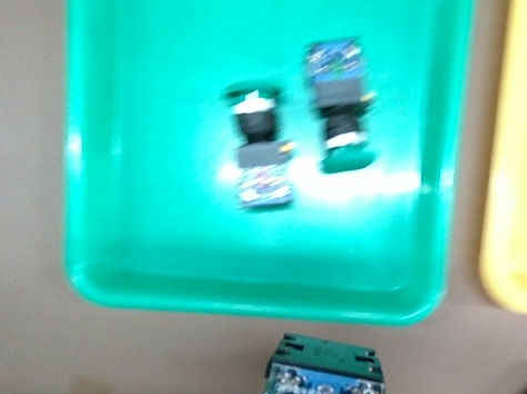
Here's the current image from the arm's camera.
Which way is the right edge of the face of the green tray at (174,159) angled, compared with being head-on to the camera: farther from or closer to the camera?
Closer to the camera.
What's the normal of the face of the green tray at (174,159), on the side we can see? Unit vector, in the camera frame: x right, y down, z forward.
(-0.11, -0.04, -0.99)
